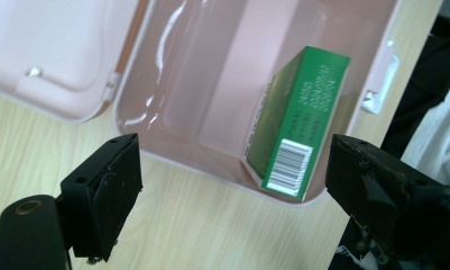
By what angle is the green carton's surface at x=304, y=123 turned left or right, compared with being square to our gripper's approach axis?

0°

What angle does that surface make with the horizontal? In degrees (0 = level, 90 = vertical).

1°

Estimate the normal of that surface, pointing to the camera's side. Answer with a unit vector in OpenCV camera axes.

[0.05, 0.05, -1.00]

